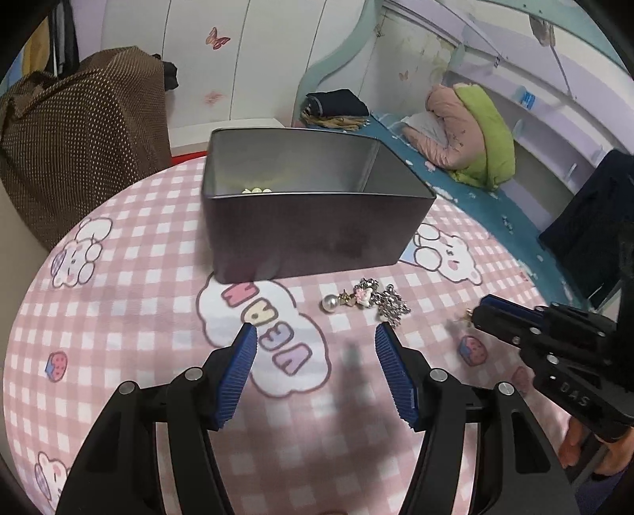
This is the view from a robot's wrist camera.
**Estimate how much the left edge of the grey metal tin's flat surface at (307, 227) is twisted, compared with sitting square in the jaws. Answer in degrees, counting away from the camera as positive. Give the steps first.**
Normal (right, down, forward): x=0.27, y=0.75, z=-0.60
Line between the fingertips: x=1.00, y=0.01, z=0.01
Result: -16

